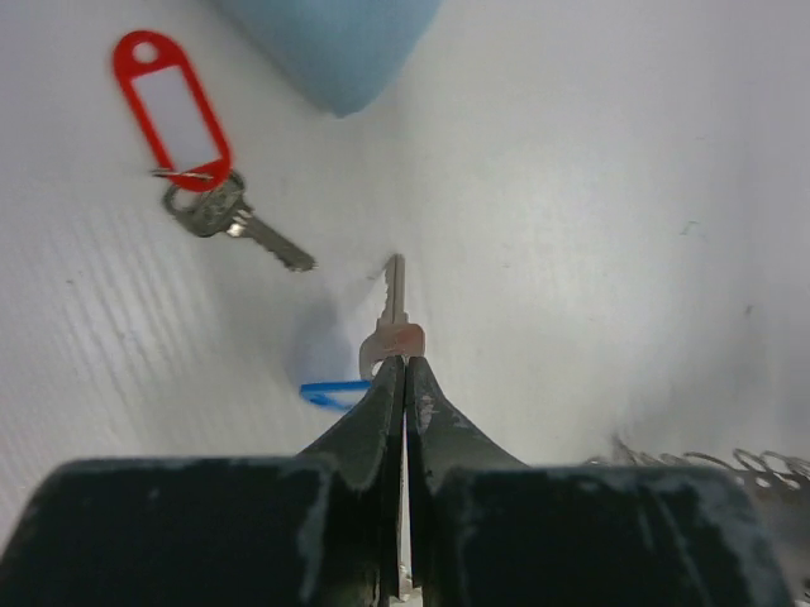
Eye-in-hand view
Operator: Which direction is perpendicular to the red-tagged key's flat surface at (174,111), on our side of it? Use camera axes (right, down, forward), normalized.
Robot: (0.33, 0.18, -0.93)
